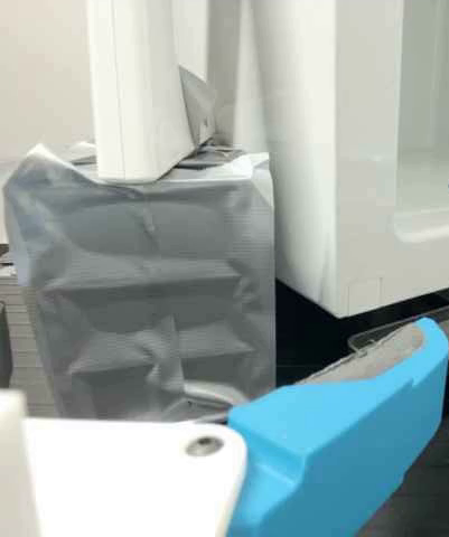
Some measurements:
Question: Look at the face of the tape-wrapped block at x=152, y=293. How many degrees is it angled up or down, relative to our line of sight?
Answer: 23 degrees down

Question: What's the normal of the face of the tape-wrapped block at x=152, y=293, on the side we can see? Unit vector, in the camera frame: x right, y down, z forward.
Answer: [-0.04, 0.34, -0.94]

